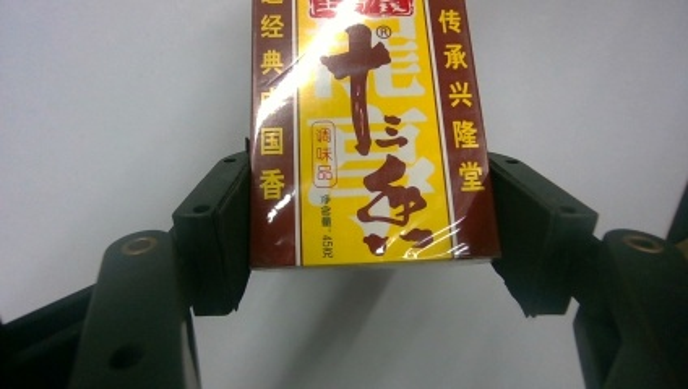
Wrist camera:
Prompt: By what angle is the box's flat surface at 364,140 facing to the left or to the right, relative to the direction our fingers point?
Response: Right by 2 deg

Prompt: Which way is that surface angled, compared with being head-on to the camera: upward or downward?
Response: Up

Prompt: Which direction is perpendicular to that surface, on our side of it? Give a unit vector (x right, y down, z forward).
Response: (0.03, -0.22, -0.98)

